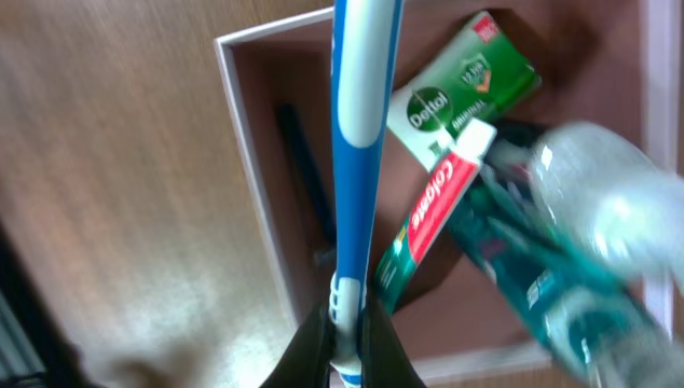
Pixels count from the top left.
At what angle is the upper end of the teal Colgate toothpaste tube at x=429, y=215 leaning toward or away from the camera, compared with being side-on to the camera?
20 degrees toward the camera.
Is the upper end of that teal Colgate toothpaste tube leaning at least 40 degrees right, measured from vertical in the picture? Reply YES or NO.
NO
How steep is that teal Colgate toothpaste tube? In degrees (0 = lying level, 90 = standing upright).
9 degrees.
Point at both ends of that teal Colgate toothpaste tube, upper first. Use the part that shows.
x=484, y=122 and x=376, y=303
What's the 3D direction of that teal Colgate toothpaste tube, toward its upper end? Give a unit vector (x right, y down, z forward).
x=0.39, y=-0.84, z=-0.38
